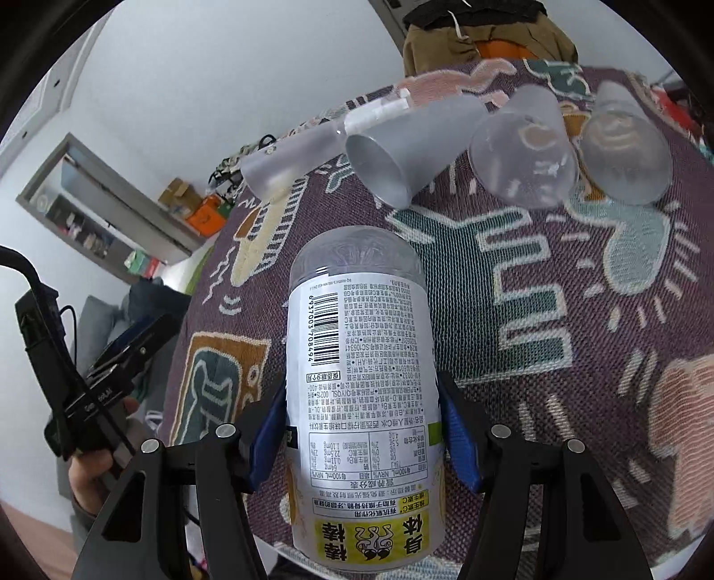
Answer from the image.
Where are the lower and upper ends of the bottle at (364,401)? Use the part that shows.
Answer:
(378,572) and (351,226)
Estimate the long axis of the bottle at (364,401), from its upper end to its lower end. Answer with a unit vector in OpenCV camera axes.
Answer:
x=0.07, y=0.89, z=-0.45
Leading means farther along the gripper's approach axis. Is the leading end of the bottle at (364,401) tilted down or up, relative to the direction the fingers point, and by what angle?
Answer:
52 degrees up.
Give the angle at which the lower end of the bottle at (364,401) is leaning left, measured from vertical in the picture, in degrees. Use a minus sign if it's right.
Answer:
-4
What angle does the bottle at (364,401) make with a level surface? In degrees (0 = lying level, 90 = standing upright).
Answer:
7 degrees.
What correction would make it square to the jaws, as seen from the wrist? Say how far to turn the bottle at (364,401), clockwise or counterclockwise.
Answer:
Turn it 5 degrees clockwise.
